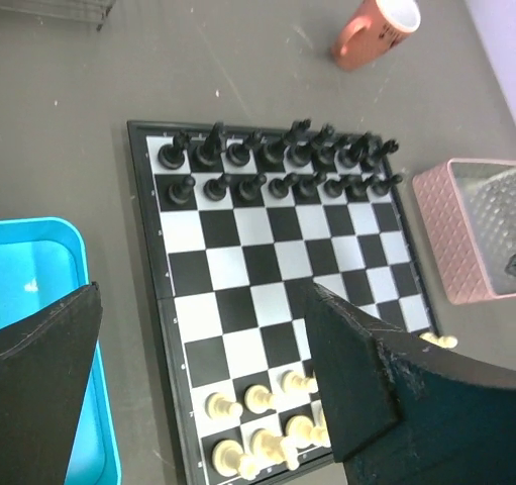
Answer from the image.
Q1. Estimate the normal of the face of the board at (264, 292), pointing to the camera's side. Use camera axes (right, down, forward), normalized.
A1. x=0.52, y=-0.27, z=-0.81

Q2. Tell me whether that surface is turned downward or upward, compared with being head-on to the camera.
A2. Up.

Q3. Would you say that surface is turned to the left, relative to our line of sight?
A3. No.

